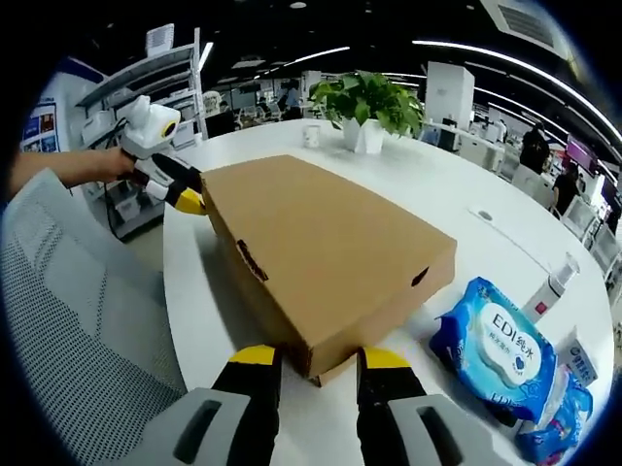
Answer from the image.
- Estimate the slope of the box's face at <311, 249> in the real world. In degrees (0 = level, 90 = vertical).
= 2°
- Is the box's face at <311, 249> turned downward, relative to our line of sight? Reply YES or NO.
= NO
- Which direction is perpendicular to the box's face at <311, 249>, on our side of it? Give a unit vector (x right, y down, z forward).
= x=-0.01, y=-0.81, z=-0.59
